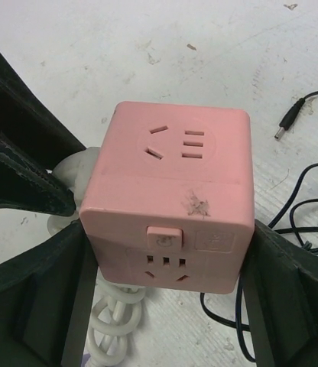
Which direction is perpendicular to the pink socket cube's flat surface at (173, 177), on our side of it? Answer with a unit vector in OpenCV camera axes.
(-0.04, -0.64, -0.77)

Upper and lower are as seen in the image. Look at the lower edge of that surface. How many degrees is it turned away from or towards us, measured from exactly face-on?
towards by 41 degrees

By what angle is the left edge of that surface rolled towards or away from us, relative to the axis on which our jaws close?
away by 1 degree

